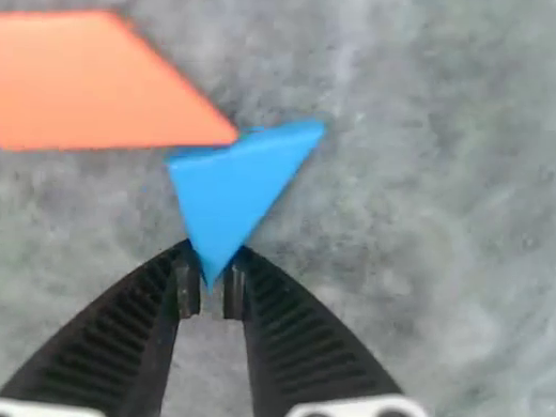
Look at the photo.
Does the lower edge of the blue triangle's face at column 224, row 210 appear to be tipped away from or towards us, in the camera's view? away from us
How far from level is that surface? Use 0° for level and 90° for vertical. 3 deg
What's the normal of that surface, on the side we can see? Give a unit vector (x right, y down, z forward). x=0.15, y=0.53, z=-0.83
